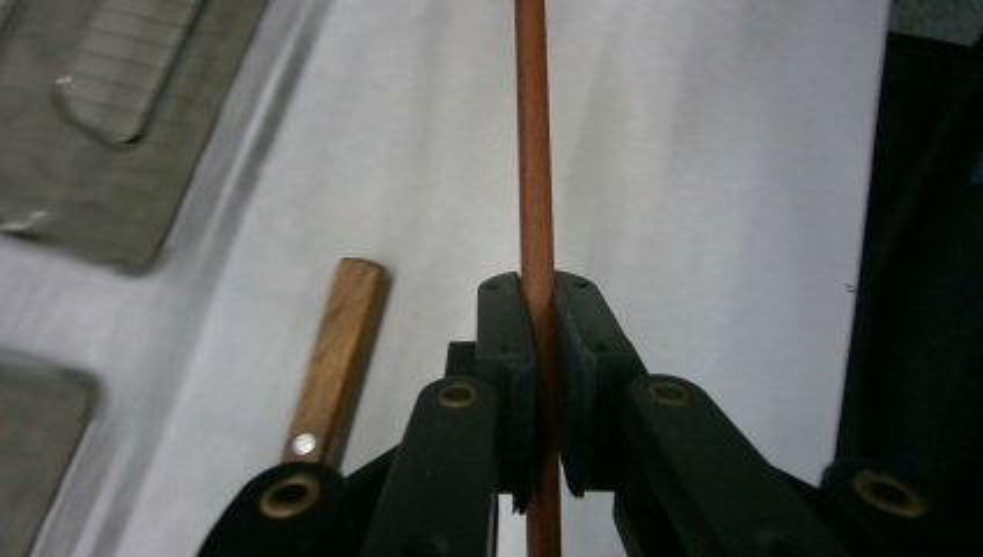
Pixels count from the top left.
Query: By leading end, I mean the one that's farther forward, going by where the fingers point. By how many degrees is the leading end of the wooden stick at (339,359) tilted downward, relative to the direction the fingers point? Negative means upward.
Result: -59
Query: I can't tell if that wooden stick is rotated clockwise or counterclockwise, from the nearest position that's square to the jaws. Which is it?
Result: CW
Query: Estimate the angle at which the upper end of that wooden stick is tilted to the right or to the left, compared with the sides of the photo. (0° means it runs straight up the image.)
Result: 17° right
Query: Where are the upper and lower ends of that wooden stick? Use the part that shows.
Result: (368,261) and (307,465)
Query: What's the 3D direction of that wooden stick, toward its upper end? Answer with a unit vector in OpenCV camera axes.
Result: x=0.23, y=-0.95, z=0.23
